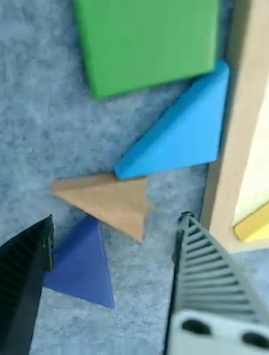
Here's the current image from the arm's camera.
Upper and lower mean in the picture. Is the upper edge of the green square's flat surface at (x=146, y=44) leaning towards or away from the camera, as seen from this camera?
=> Towards.
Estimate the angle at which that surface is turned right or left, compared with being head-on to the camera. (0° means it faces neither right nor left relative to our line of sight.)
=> 18° right.
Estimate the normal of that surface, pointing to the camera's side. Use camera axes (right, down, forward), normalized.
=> (0.26, 0.61, -0.75)
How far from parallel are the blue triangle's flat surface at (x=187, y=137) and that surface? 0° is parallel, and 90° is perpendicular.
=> 3°.
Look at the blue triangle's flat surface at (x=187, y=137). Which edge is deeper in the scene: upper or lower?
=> Lower.
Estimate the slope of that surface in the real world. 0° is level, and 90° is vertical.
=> 1°.
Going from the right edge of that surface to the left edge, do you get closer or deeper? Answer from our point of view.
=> Closer.
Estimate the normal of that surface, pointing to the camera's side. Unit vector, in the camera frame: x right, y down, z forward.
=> (0.21, 0.63, -0.75)
